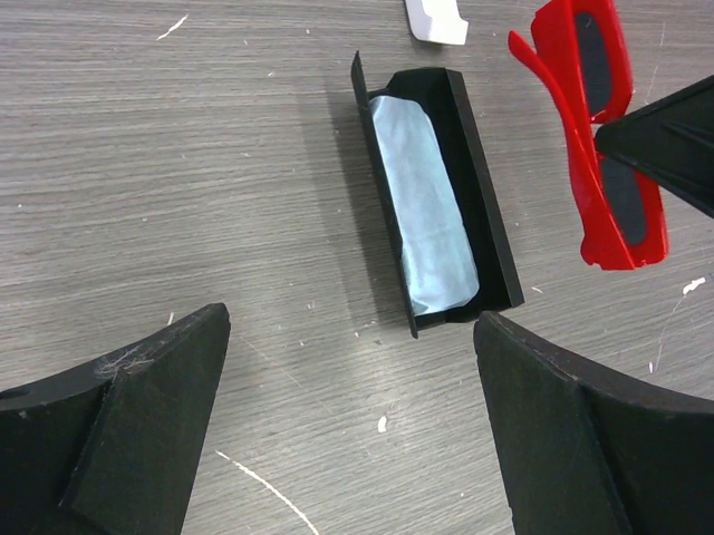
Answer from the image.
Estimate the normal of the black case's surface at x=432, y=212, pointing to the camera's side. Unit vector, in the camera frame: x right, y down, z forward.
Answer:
[0.51, -0.18, -0.84]
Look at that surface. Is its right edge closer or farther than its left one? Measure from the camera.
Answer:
Farther.
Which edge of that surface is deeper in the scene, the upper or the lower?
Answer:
Upper.
